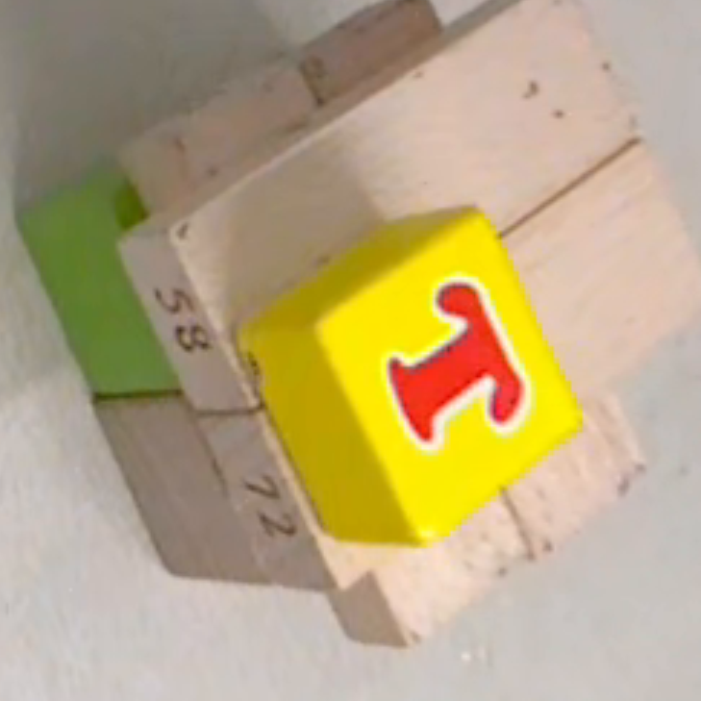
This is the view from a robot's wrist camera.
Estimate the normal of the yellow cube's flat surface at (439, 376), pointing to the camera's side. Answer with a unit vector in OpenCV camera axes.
(0.57, -0.05, -0.82)

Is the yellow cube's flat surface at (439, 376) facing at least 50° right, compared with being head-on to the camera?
No.

